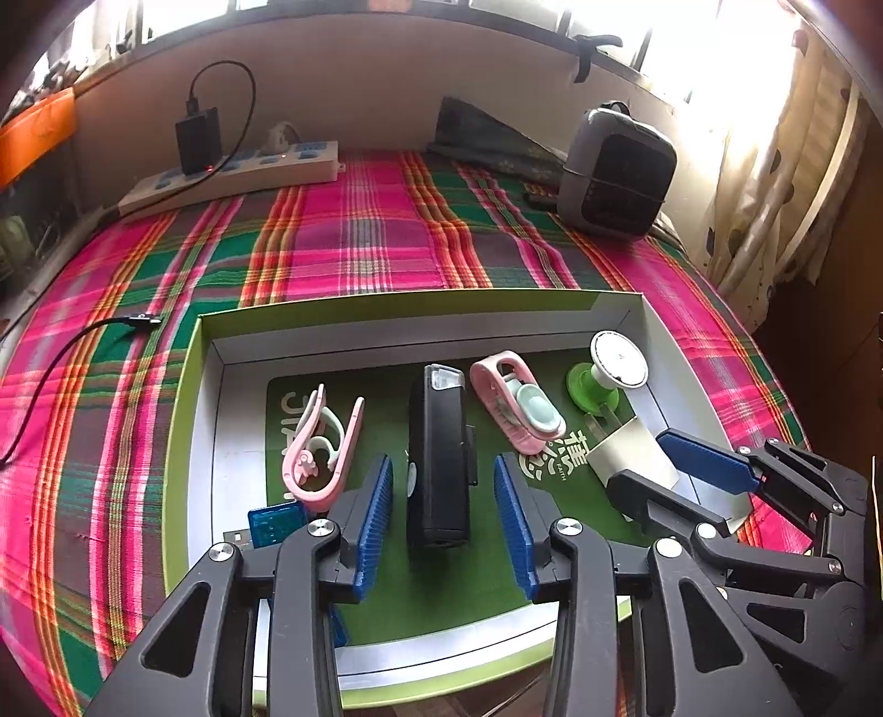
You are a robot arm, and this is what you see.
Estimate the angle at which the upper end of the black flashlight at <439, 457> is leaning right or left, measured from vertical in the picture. 1° left.
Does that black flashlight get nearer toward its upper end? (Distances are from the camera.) No.
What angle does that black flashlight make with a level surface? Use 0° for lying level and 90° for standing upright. 2°.
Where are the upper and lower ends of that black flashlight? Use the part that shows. <437, 363> and <441, 550>
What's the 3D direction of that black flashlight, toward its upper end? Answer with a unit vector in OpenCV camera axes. x=-0.03, y=-0.79, z=0.61
